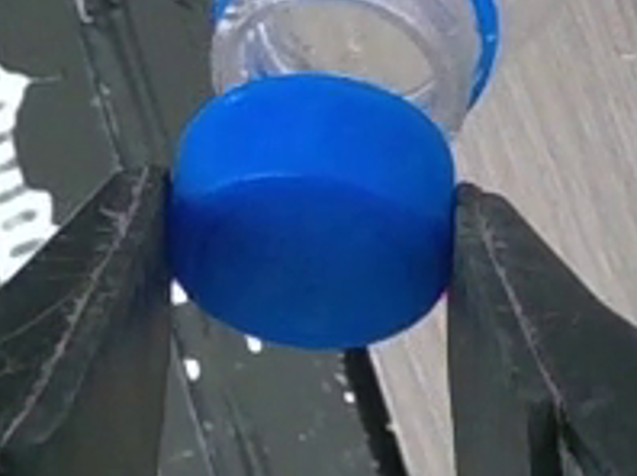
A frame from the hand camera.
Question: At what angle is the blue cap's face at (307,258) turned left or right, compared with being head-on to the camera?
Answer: left by 5°

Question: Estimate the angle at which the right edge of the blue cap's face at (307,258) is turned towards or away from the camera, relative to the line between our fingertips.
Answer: towards by 3°

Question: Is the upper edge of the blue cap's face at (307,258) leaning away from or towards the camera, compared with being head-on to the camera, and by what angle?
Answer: towards by 41°

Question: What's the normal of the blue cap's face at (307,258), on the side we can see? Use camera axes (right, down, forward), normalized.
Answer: x=-0.06, y=0.65, z=-0.76

